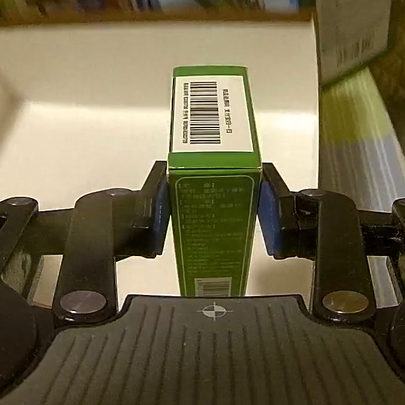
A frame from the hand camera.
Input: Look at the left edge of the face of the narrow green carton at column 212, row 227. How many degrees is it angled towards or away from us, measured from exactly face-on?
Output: towards by 1 degree
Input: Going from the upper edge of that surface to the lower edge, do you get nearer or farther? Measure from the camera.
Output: farther
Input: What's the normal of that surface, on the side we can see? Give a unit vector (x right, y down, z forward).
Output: [-0.01, 0.78, -0.63]
